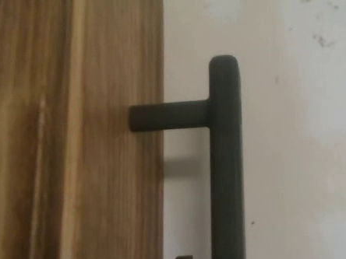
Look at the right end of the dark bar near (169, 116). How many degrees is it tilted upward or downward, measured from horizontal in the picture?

up by 4 degrees

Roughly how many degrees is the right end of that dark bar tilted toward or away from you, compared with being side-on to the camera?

toward by 13 degrees

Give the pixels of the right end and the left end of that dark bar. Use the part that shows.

(208, 113) and (129, 119)

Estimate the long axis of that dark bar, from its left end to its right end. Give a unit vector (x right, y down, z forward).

(0.98, -0.07, -0.21)

